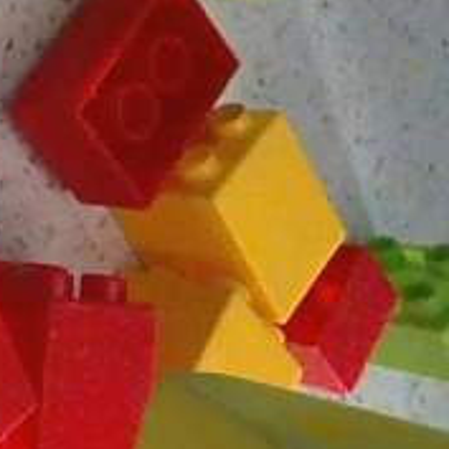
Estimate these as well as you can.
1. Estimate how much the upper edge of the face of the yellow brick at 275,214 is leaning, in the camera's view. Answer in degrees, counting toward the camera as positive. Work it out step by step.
Normal (right, down, forward): (0.81, 0.08, -0.58)
Result: 7
